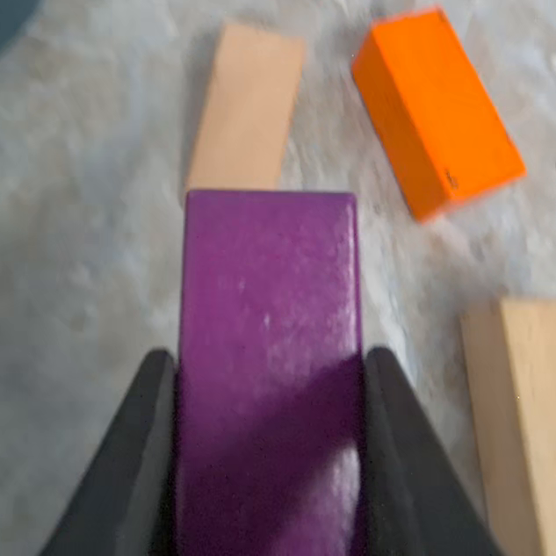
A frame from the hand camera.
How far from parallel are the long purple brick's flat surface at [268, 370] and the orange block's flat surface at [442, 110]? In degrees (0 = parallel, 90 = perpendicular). 8 degrees
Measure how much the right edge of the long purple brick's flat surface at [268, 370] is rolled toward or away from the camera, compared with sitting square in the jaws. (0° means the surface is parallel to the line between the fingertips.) away from the camera by 4 degrees
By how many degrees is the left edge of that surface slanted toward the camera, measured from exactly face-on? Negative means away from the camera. 4
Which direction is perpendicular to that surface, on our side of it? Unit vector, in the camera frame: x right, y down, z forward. (0.08, 0.00, -1.00)
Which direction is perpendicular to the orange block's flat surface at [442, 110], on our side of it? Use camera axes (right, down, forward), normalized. (0.13, -0.13, -0.98)
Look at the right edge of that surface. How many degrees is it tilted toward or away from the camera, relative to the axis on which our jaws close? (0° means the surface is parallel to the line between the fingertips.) away from the camera by 7 degrees
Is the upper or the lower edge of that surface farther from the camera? the upper edge
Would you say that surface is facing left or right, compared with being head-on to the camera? right
